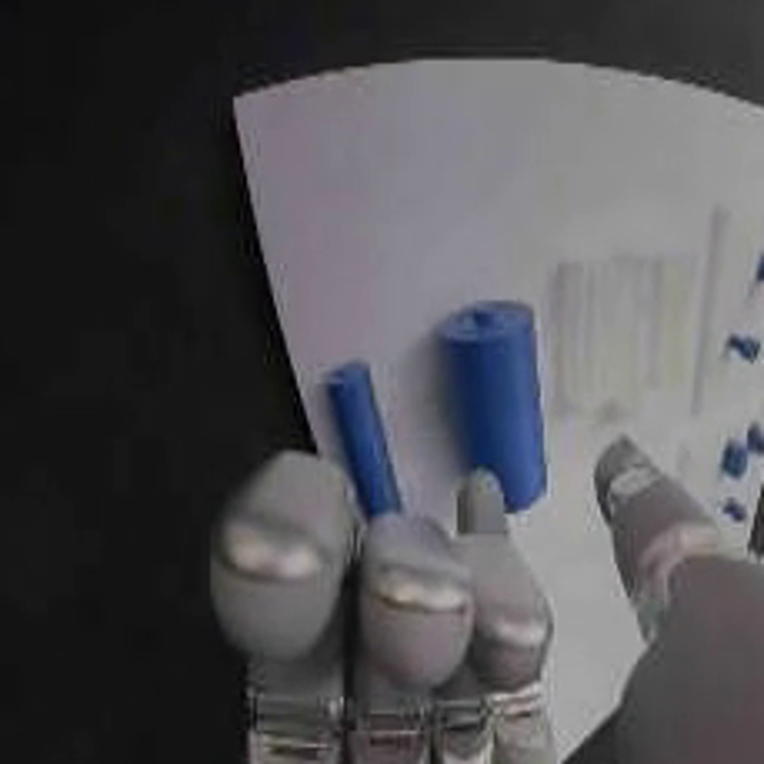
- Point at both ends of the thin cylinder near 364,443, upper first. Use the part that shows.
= 343,366 and 387,517
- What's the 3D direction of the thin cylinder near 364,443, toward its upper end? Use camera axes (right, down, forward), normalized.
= (-0.29, -0.92, -0.27)
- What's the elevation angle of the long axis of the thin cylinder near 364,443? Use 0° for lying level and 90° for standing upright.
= 5°
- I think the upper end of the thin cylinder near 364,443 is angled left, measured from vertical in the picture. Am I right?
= yep
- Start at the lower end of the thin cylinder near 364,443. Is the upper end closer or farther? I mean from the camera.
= closer
